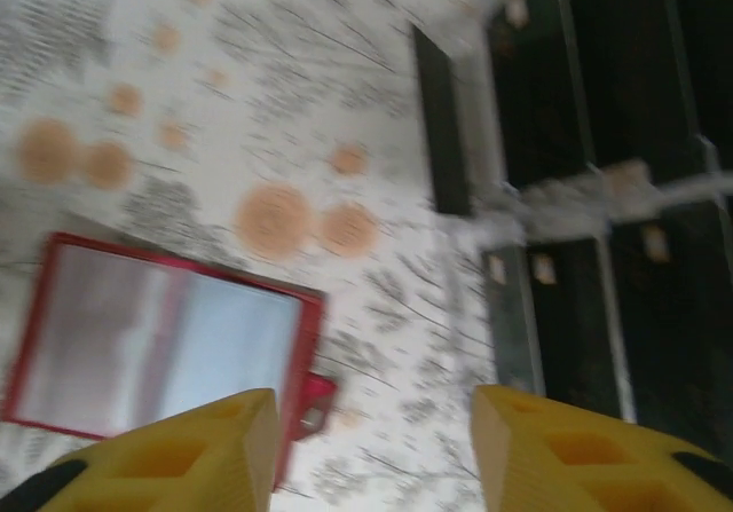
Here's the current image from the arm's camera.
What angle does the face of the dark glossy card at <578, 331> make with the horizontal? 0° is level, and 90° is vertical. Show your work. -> Normal (right, down, forward): [-0.70, 0.00, -0.71]
Up: [-0.12, -0.02, -0.99]
Result: 38°
